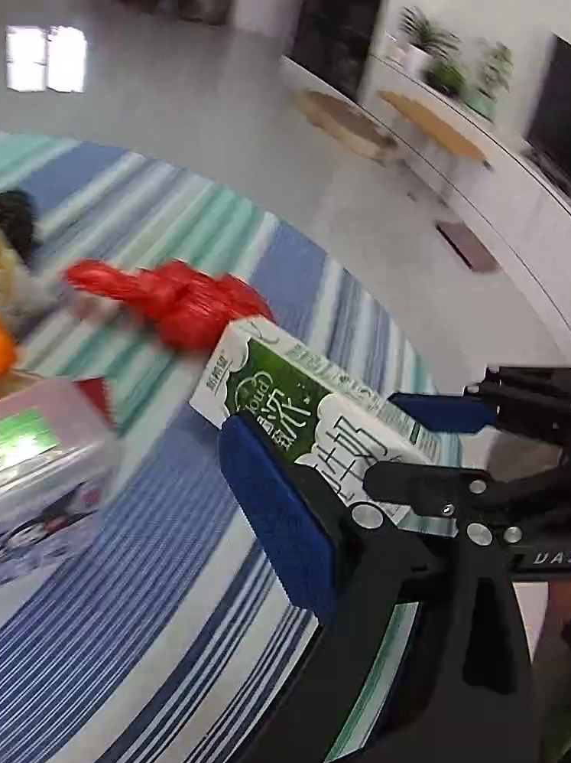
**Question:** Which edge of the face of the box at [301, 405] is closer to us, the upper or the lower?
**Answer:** Upper

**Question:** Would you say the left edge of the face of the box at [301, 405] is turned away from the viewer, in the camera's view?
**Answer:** Yes

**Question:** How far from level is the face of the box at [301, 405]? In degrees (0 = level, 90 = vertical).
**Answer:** 67°

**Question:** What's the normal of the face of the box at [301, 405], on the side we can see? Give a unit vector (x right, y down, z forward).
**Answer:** (-0.35, 0.17, -0.92)

